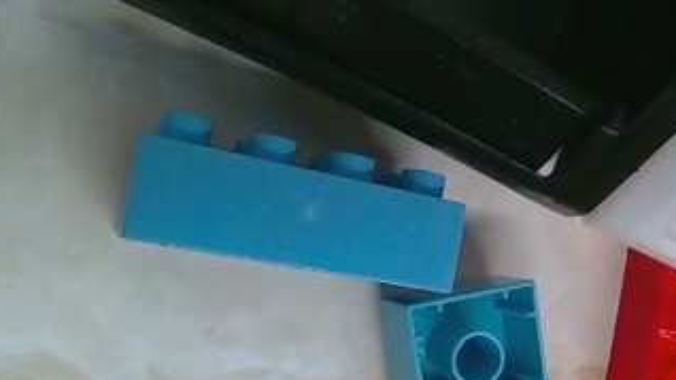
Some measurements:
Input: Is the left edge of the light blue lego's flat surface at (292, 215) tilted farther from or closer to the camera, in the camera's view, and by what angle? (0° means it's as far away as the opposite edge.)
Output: 12° closer
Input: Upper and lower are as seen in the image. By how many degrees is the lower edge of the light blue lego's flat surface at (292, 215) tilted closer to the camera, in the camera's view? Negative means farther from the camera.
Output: 1
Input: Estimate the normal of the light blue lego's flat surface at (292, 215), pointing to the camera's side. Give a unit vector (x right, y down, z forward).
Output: x=0.26, y=-0.04, z=-0.97
